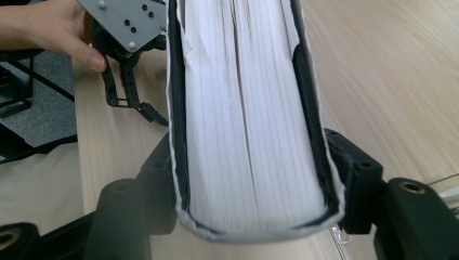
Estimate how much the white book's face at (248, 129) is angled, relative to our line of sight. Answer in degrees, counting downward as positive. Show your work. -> Normal (right, down, forward): x=0.03, y=-0.25, z=-0.97
Result: -15
